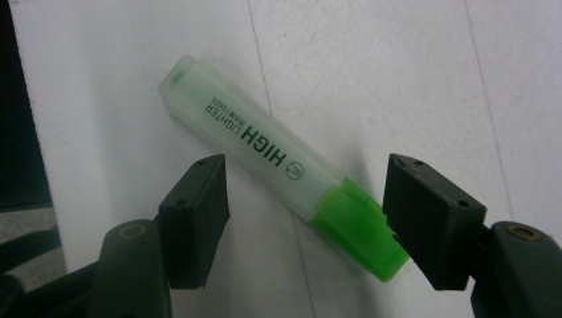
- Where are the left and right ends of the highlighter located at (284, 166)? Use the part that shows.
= (171, 69) and (401, 266)
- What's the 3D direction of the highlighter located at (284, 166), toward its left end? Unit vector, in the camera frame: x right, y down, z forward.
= x=-0.76, y=-0.65, z=0.10
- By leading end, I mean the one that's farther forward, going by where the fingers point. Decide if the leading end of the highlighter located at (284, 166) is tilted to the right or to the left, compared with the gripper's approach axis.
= Left.
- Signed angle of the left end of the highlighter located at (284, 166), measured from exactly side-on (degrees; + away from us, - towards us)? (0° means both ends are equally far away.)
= 5
